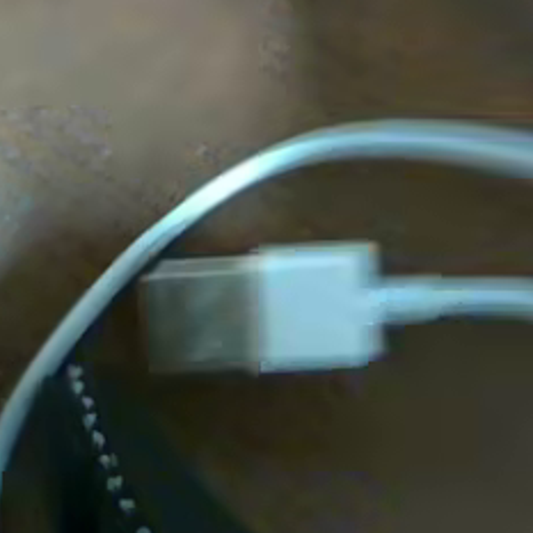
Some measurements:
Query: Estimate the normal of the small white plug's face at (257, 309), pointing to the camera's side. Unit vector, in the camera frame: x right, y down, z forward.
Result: (0.17, 0.07, -0.98)
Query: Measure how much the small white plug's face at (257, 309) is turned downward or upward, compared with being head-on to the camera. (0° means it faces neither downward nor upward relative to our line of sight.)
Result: Down by 7°.
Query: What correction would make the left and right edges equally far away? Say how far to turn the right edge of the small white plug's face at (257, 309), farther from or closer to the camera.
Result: Turn it closer to the camera by 9°.
